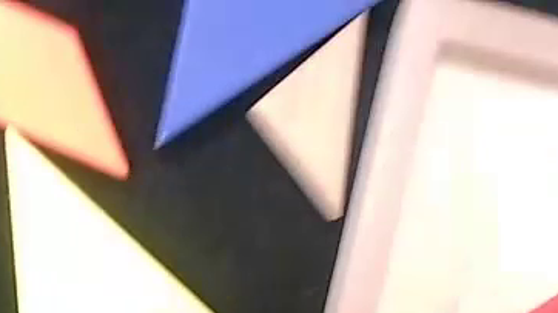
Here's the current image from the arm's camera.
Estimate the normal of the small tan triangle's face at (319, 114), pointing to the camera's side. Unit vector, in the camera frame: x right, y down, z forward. (0.28, -0.13, -0.95)
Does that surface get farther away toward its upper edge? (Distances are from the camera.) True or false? true
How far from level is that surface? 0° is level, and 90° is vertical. 2 degrees
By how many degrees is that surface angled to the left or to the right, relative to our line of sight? to the right by 20 degrees
